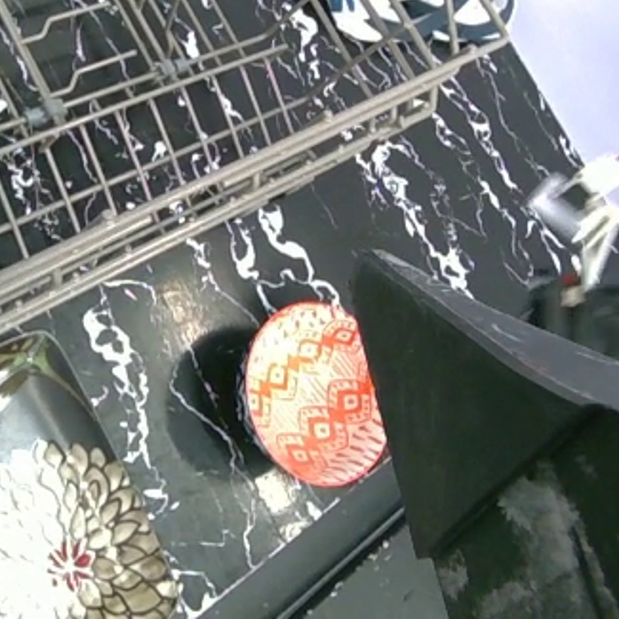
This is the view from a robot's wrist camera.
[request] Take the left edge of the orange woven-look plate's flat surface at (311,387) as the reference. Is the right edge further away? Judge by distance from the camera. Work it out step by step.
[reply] Normal (right, down, forward): [0.55, -0.23, -0.80]
Result: yep
